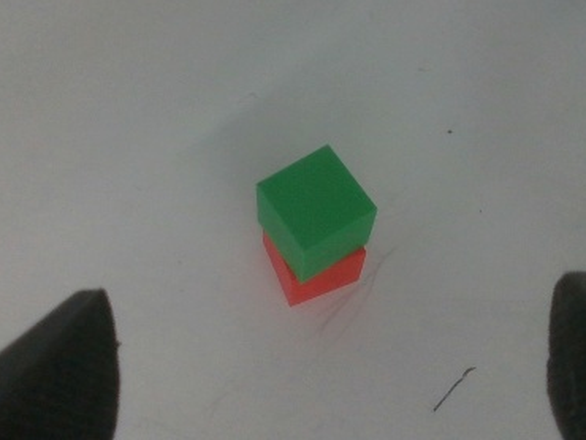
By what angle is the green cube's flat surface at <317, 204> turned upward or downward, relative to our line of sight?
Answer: Upward by 23 degrees.
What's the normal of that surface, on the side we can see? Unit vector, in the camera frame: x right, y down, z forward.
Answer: (0.01, -0.37, -0.93)
